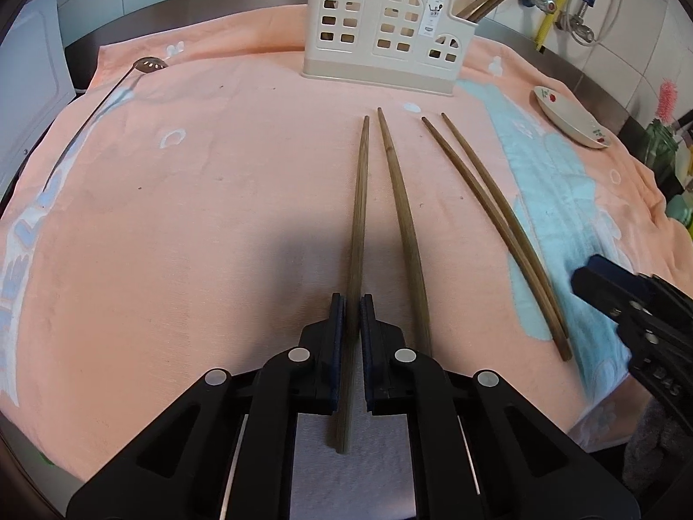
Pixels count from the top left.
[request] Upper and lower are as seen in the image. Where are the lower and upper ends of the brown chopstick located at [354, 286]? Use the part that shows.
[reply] [341, 454] and [365, 115]
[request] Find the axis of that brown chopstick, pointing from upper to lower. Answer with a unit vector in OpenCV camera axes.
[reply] (-0.08, 0.87, -0.48)
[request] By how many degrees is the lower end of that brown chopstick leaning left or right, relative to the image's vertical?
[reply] left by 4 deg
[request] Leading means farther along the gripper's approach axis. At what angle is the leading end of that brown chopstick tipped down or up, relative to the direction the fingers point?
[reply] up by 40 deg
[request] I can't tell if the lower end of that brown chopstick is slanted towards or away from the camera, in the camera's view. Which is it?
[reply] towards
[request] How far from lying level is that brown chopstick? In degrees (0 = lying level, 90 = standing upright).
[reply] 1 deg
